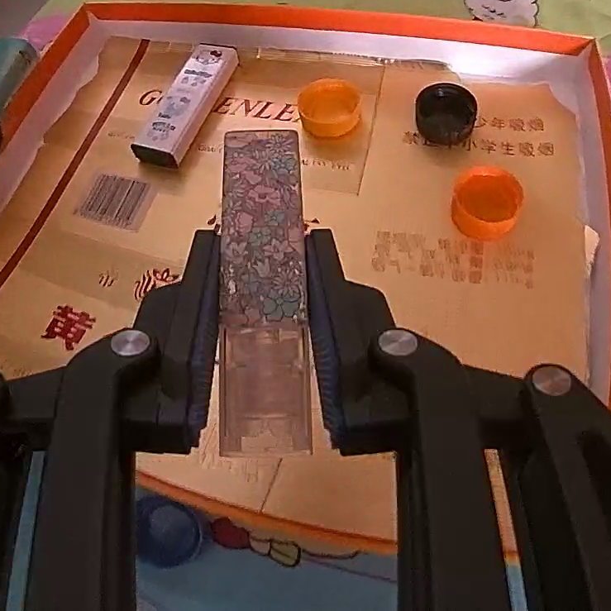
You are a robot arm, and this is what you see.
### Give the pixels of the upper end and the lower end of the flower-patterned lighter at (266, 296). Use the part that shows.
(265, 130) and (266, 460)

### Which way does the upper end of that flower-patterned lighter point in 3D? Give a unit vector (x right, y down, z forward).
x=-0.03, y=-0.98, z=0.17

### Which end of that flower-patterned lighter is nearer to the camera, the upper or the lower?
Lower.

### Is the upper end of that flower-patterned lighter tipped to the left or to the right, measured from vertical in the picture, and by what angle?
0°.

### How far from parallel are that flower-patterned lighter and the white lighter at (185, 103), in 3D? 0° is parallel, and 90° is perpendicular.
20°.

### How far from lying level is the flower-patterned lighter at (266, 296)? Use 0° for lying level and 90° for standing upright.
10°.

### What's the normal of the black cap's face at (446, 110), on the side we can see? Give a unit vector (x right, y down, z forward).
x=-0.16, y=-0.24, z=-0.96

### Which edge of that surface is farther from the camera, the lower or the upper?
Upper.

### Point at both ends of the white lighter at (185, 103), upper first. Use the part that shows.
(222, 40) and (150, 167)

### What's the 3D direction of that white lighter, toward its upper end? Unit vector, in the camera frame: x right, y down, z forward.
x=0.29, y=-0.91, z=0.30

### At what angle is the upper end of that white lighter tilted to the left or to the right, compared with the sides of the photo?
30° right.

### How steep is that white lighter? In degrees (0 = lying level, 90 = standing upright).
0°.

